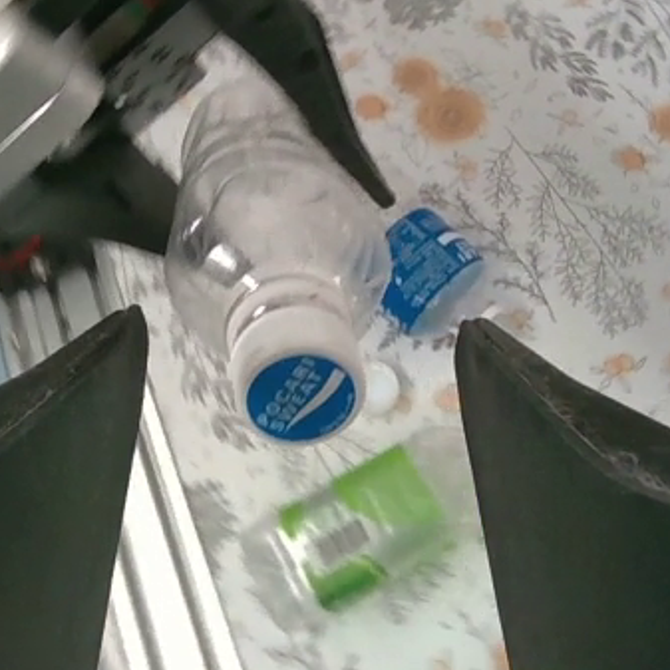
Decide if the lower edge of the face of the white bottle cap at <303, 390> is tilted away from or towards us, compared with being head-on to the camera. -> away
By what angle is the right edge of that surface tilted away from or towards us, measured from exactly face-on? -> away by 8 degrees
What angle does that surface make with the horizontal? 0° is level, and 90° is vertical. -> 53 degrees
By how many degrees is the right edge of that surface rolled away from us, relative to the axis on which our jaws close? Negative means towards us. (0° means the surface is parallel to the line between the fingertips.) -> 7
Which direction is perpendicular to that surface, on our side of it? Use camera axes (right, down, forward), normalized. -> x=0.15, y=0.51, z=-0.85
